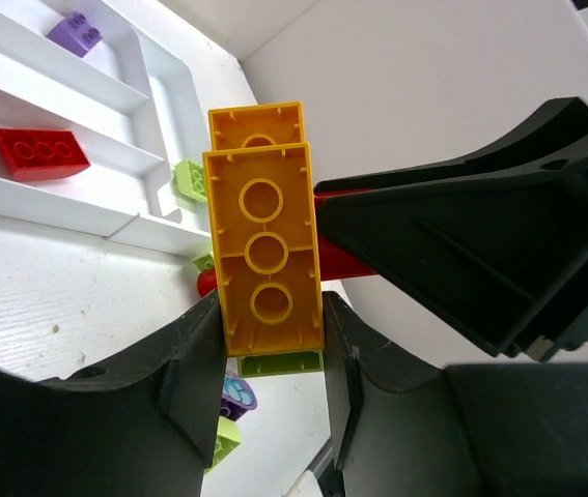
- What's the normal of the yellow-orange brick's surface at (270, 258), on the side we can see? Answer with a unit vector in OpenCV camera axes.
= x=-0.02, y=0.08, z=-1.00
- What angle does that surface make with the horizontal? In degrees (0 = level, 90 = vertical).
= 71 deg
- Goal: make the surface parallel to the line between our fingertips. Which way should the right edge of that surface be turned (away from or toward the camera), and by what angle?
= turn it away from the camera by 1 deg
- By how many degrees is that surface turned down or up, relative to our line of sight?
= down by 6 deg
